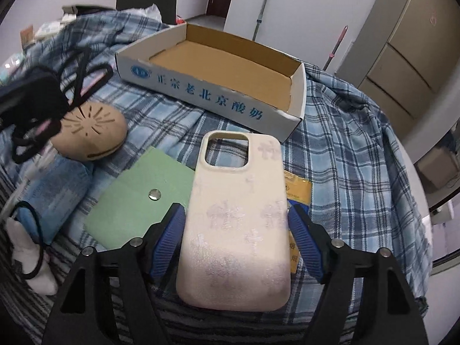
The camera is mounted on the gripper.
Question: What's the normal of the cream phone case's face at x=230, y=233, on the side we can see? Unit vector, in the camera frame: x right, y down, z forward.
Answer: [0.04, -0.58, -0.82]

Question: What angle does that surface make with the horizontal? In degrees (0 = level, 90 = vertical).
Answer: 12°

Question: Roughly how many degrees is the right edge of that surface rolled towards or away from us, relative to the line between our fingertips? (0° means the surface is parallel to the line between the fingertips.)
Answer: 3° away

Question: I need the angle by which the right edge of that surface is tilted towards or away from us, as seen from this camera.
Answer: 2° away

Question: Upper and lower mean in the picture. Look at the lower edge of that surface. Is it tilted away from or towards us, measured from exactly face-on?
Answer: towards

